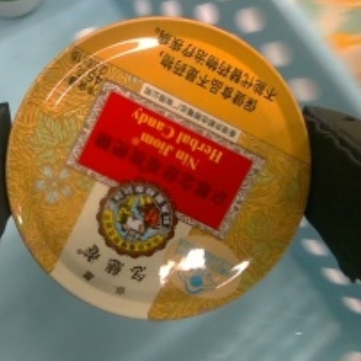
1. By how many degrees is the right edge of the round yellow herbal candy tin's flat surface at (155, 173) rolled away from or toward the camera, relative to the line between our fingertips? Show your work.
Normal (right, down, forward): [0.18, 0.10, -0.98]
Line between the fingertips: [0.99, 0.00, 0.13]
Result: Away by 3°.
